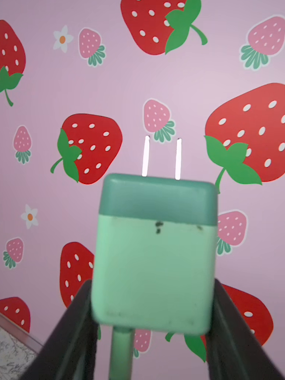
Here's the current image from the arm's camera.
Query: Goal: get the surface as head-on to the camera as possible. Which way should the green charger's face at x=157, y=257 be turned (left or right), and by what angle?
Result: Turn it 1° right
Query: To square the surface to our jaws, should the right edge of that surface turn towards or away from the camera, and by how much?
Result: Turn it 3° away from the camera
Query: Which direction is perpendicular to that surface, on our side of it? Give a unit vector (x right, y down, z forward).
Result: (-0.08, 0.01, -1.00)
